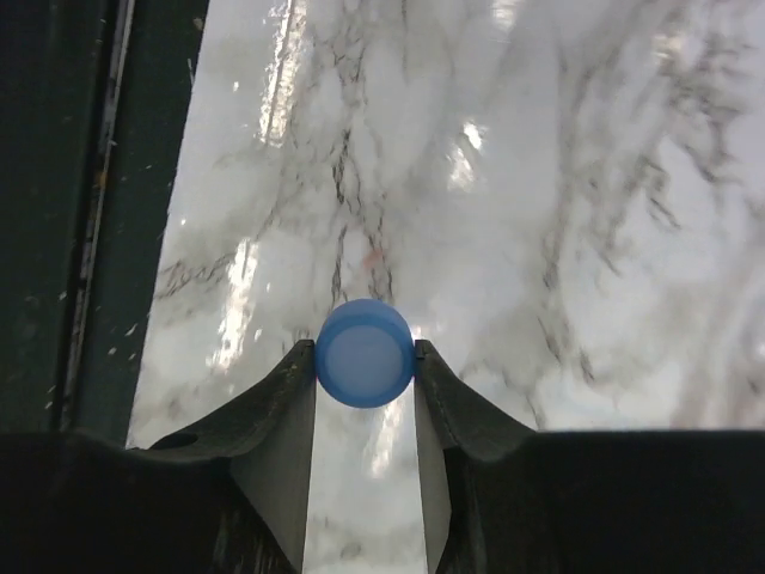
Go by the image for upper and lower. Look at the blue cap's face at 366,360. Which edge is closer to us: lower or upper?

The upper edge

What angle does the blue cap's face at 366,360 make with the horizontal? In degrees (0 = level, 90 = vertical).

4°

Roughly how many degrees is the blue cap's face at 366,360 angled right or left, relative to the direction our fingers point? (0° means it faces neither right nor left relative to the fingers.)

Right by 1°

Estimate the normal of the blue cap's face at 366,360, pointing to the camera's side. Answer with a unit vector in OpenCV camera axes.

(0.01, 0.15, -0.99)

